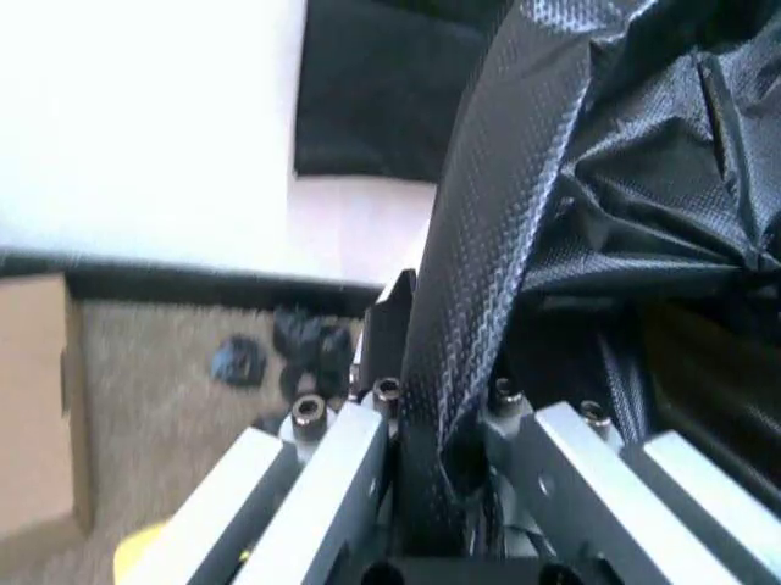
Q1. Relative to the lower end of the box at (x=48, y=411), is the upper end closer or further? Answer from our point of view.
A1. further

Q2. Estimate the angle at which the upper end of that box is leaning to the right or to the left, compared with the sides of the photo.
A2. 1 degree to the left

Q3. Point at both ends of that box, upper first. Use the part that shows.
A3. (x=45, y=276) and (x=50, y=556)

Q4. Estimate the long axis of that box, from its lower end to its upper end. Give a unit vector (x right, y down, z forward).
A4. x=-0.41, y=-0.80, z=0.44

